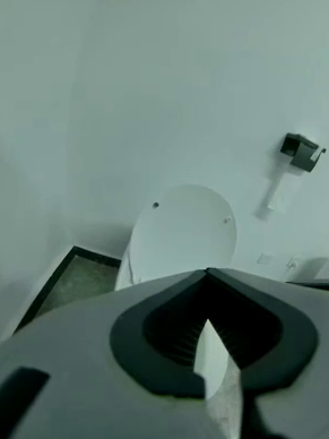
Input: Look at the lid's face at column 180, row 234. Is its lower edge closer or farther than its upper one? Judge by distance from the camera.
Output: Farther
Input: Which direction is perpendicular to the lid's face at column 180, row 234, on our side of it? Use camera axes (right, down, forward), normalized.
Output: (-0.03, 0.37, -0.93)
